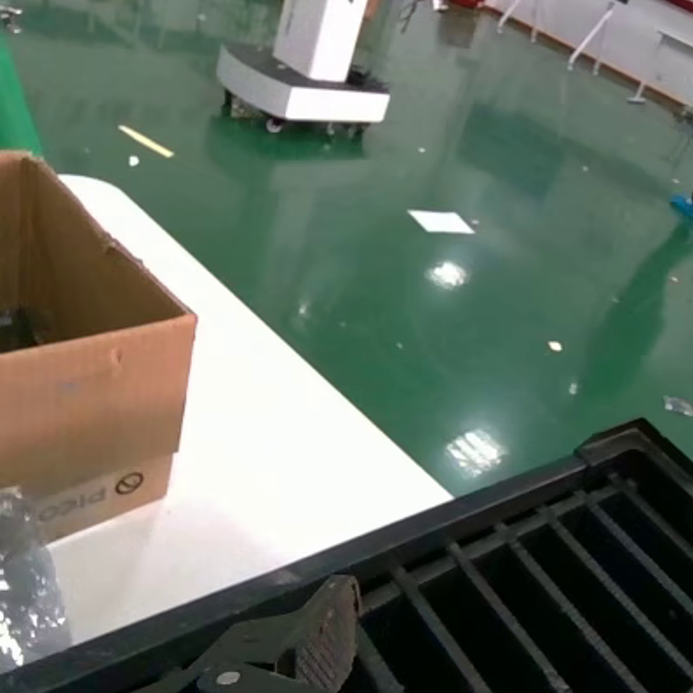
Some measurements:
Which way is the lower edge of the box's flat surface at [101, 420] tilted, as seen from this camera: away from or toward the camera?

Away

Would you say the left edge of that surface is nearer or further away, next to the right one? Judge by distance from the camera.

Nearer

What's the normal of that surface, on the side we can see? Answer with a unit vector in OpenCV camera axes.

[0.60, 0.57, -0.56]

